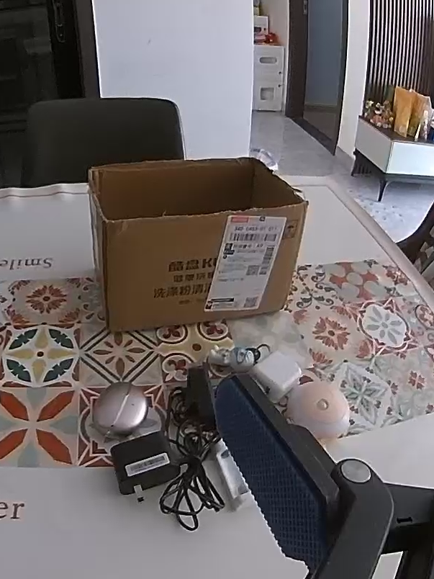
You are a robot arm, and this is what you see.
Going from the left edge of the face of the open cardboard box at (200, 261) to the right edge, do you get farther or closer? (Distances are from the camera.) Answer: farther
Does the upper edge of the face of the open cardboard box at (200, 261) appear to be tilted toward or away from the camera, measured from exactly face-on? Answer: toward
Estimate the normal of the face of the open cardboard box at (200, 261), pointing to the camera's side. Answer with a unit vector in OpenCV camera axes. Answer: [0.34, 0.60, -0.73]
